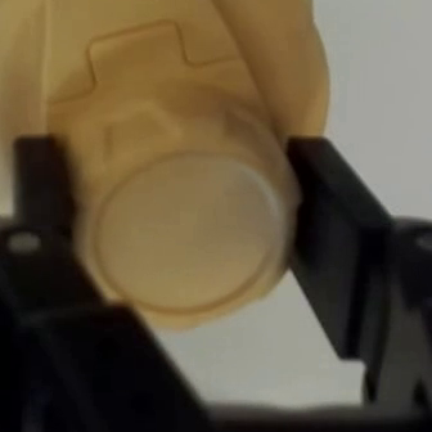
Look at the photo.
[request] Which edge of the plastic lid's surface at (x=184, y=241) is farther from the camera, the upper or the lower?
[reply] lower
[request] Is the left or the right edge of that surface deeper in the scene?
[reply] right
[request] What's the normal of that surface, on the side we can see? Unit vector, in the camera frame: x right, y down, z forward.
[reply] (0.30, 0.58, -0.76)
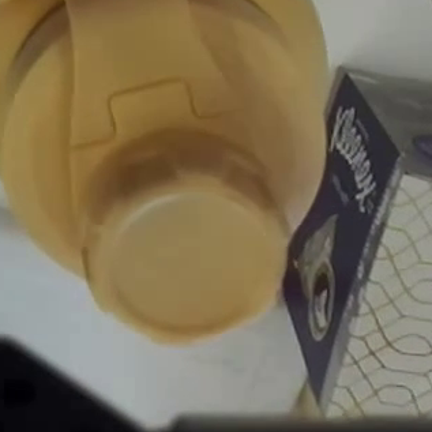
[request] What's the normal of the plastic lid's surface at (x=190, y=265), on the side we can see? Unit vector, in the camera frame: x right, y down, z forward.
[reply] (0.16, 0.56, -0.81)
